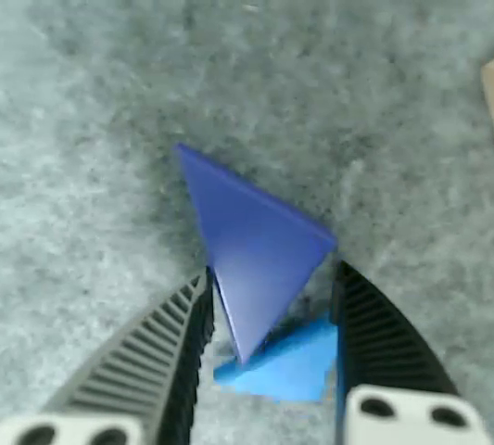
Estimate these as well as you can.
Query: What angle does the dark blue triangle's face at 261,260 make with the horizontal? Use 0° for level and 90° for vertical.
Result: 4 degrees.
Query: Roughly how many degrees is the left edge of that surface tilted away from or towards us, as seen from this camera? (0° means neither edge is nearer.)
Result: 5 degrees towards us.
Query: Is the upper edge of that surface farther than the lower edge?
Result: No.
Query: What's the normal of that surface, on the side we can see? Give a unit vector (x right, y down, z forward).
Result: (0.04, 0.36, -0.93)
